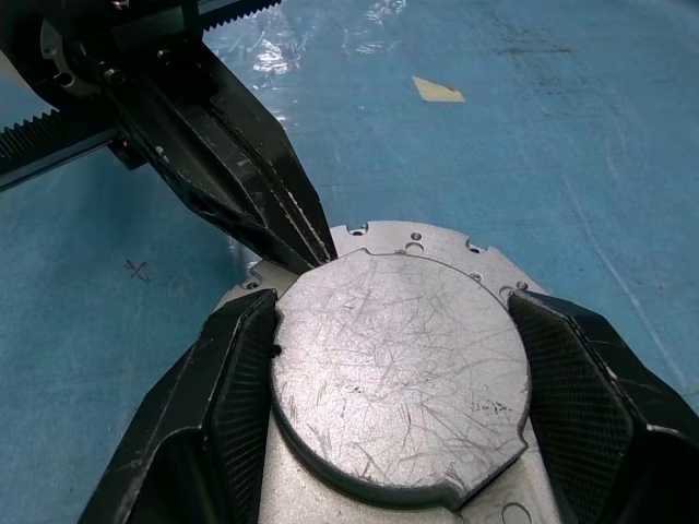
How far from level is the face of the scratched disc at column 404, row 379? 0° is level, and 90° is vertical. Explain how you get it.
Normal (right, down, forward): [-0.01, -0.68, -0.74]
Up: [0.08, -0.63, -0.77]
Result: 6 degrees
